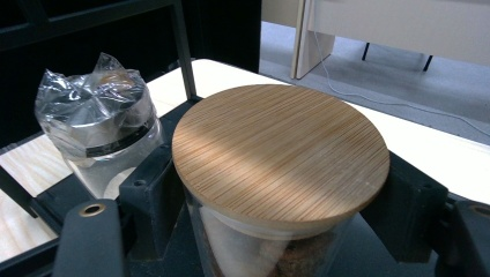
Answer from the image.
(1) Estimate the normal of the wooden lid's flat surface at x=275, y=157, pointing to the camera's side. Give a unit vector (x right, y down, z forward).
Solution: (0.09, -0.72, -0.69)
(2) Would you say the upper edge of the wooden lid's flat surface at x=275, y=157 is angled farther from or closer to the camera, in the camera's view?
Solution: farther
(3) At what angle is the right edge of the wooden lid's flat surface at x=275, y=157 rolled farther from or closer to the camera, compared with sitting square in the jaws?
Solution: farther by 5°
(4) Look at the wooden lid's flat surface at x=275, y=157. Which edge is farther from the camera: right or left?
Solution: right
